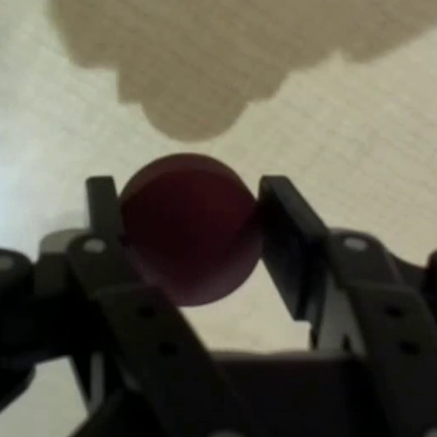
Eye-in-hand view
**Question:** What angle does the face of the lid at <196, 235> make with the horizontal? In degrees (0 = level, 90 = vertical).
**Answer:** 7 degrees

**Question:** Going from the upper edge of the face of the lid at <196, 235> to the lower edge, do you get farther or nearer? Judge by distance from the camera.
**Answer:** Farther

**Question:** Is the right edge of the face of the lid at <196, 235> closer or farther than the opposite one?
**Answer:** Farther

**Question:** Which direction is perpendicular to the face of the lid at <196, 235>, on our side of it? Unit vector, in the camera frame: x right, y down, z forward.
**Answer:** [0.26, 0.27, -0.93]

